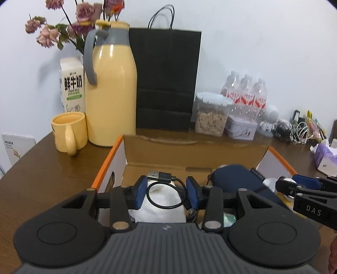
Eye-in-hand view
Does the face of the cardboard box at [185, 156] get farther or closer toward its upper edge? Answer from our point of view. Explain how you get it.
Normal (right, down, forward): x=0.02, y=0.43, z=-0.90
Result: Closer.

